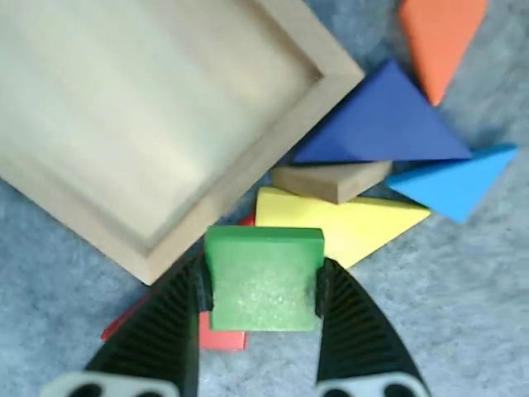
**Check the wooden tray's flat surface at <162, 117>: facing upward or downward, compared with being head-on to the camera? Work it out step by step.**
Normal (right, down, forward): (-0.03, 0.38, -0.93)
Result: downward

